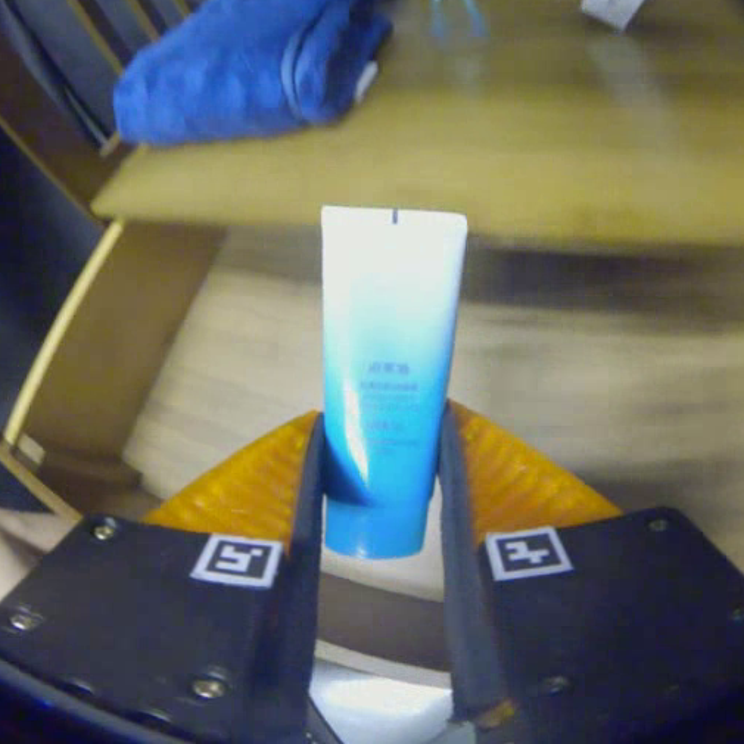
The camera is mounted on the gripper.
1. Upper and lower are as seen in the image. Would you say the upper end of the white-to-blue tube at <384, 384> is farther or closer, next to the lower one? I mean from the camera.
Closer
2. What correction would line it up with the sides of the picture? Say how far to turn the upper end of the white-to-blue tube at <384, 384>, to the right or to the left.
Turn it left by 4 deg
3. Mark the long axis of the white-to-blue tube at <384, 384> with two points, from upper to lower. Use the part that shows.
<396, 208> and <370, 558>
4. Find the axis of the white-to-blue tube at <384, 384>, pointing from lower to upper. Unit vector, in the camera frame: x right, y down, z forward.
[0.05, -0.94, -0.33]
